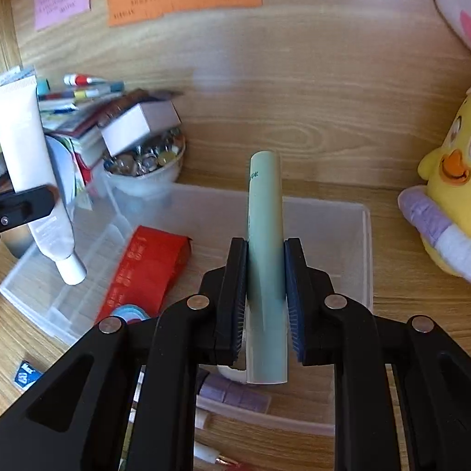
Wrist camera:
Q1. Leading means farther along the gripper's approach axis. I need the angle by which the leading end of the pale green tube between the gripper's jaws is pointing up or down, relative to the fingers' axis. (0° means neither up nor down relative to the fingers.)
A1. Up by 42 deg.

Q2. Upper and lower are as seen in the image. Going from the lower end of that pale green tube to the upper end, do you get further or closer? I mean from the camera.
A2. Further.

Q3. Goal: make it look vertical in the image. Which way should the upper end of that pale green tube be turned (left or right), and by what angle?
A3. Turn it right by 1 deg.

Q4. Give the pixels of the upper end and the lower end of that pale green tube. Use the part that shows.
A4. <265, 151> and <267, 383>

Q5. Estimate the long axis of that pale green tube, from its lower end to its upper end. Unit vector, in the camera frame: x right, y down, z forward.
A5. [0.04, -0.93, 0.36]

